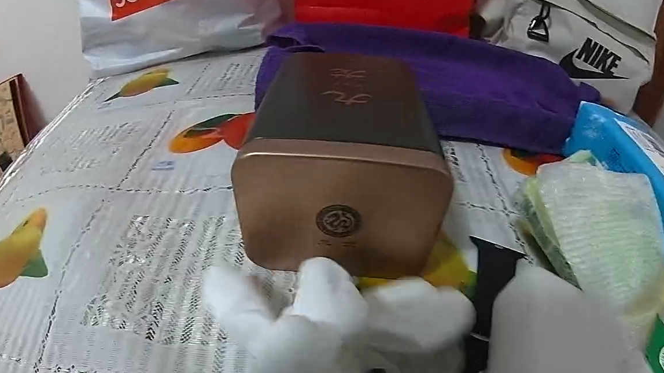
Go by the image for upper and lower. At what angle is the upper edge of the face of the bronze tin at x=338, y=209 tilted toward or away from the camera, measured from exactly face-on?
toward the camera by 39°
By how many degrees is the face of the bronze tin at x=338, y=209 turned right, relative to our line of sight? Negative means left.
-2
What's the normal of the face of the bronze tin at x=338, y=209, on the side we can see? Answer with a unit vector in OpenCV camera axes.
x=-0.03, y=0.58, z=-0.81
